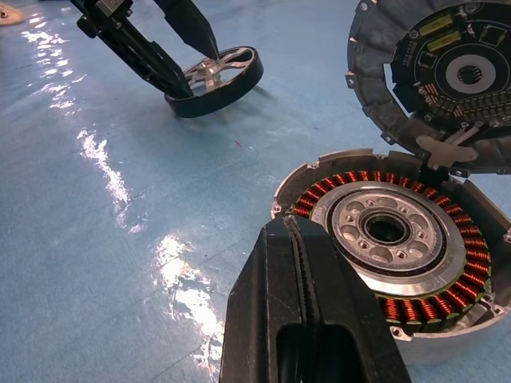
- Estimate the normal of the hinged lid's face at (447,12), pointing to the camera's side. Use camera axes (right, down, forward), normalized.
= (-0.54, 0.72, -0.43)
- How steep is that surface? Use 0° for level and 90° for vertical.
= 79°.
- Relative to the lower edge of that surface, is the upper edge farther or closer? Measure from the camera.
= Closer.
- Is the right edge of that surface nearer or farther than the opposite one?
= Nearer.
